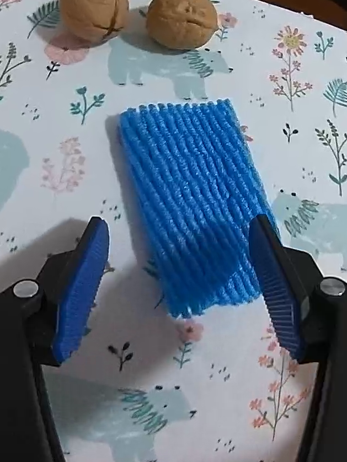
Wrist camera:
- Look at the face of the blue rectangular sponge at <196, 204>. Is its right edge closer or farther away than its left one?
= Farther away
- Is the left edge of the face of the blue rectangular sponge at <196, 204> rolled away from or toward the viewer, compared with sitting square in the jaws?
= Toward
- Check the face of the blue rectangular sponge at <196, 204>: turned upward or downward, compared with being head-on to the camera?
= Up
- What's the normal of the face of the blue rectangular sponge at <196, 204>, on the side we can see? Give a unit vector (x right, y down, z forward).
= (0.23, -0.18, -0.96)
